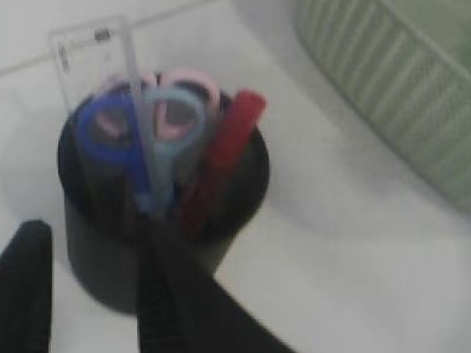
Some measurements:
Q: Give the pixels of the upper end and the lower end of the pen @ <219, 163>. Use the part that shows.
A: <254, 91> and <183, 235>
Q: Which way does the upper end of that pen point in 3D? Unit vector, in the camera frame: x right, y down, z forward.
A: x=0.43, y=-0.84, z=-0.34
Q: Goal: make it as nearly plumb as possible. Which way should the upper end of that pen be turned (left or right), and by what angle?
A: turn it left by 5 degrees
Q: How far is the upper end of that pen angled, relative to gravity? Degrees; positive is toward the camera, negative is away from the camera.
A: -39
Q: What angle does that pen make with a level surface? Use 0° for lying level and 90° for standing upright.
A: 51 degrees
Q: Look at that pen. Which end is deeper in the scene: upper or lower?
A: the lower end
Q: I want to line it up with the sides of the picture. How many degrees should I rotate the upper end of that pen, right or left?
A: turn it left by 26 degrees
